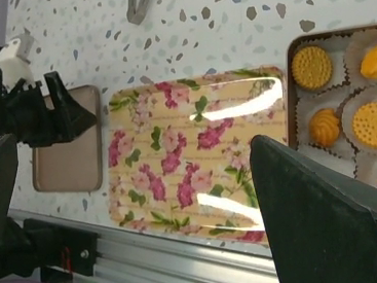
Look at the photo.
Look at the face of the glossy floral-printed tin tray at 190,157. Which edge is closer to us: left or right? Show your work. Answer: Normal (right, down, forward): x=-0.55, y=-0.03, z=-0.83
Result: Right.
